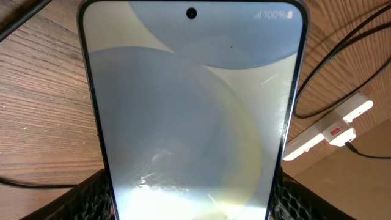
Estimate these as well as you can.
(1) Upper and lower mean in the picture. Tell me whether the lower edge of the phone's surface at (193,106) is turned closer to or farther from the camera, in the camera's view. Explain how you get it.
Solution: Normal (right, down, forward): x=-0.03, y=0.35, z=-0.94
Result: farther from the camera
